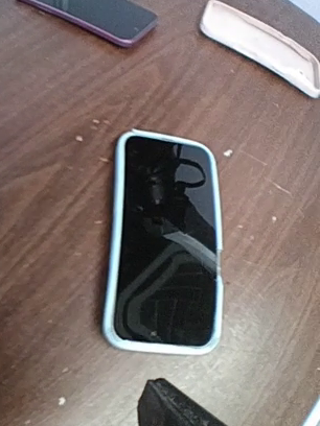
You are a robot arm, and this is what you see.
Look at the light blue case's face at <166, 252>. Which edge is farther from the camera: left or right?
The right edge
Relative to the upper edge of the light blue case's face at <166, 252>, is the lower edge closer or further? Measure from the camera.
Closer
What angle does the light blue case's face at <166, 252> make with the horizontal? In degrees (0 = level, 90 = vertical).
0 degrees
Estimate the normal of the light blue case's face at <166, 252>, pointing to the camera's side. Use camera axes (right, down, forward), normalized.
(0.33, -0.39, -0.86)
